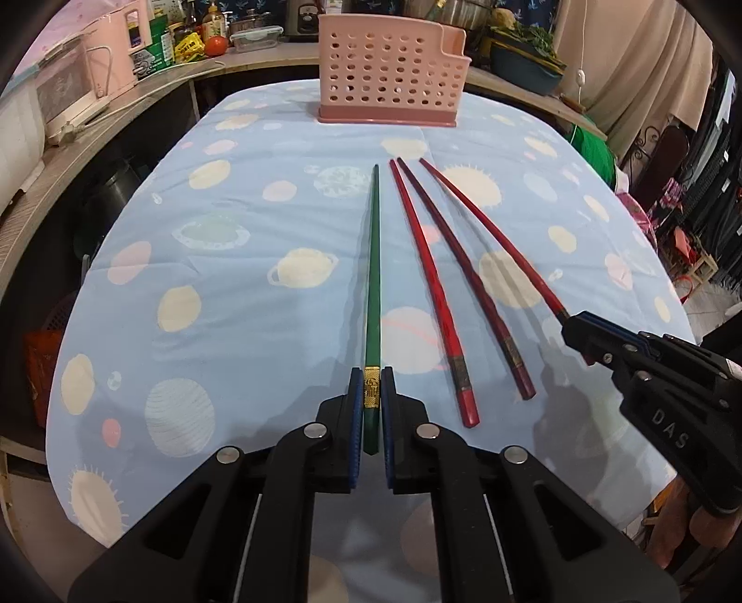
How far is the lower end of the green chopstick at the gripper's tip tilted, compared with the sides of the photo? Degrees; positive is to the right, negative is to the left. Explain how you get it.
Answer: Ends: lower [370, 454]; upper [375, 164]
Result: -1
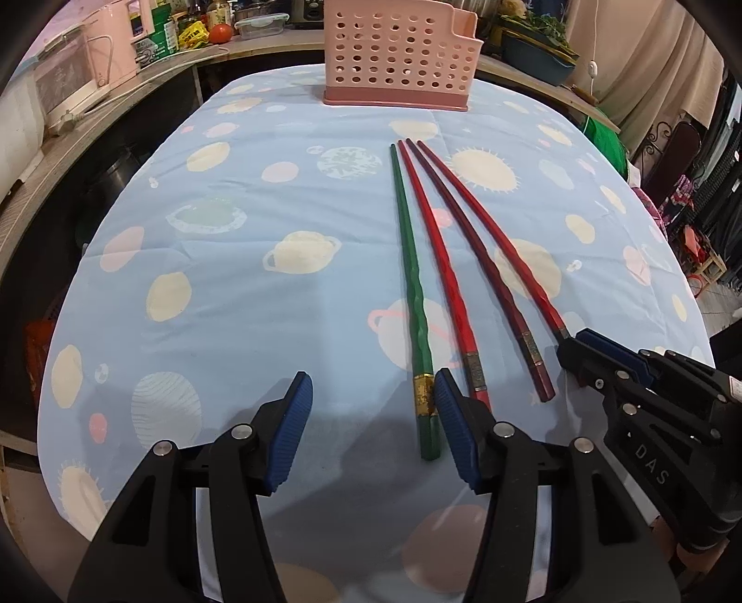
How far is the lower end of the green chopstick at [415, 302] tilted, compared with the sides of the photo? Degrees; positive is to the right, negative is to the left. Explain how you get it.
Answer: Ends: lower [428, 460]; upper [392, 144]
Result: 7
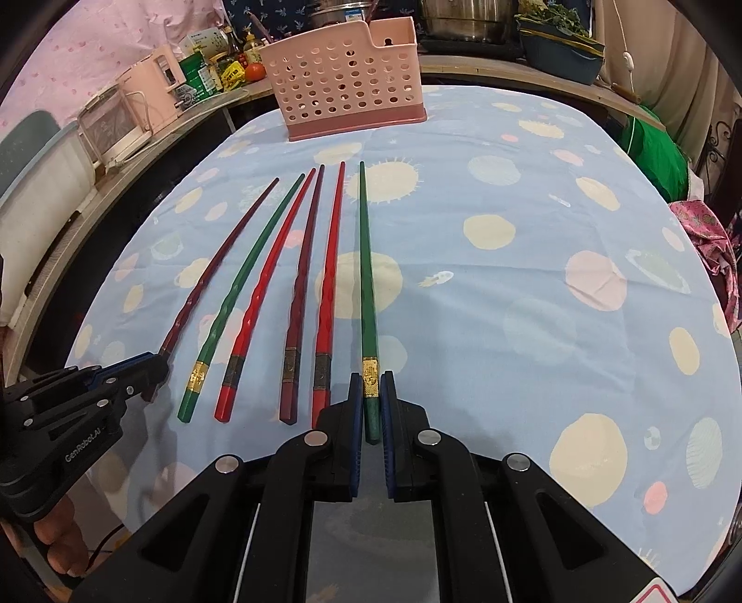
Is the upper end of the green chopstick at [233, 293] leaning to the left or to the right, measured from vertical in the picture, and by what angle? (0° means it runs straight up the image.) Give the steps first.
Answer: Ends: upper [303, 173]; lower [182, 422]
Result: Right by 26 deg.
